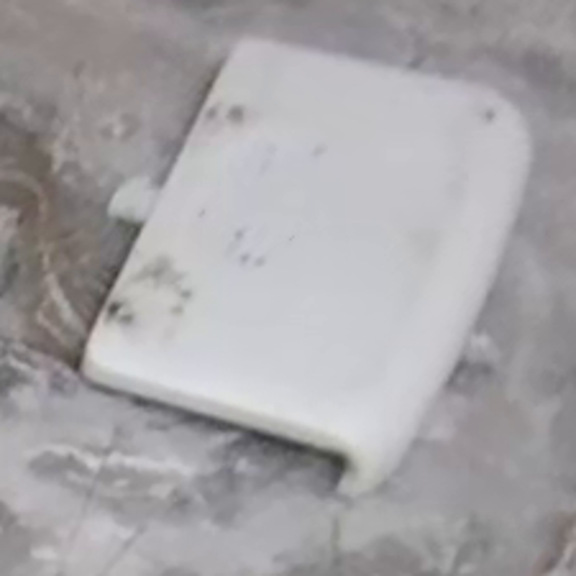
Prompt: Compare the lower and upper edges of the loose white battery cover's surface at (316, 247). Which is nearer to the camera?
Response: The lower edge

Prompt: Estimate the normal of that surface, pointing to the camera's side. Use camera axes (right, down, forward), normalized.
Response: [0.33, -0.68, -0.65]

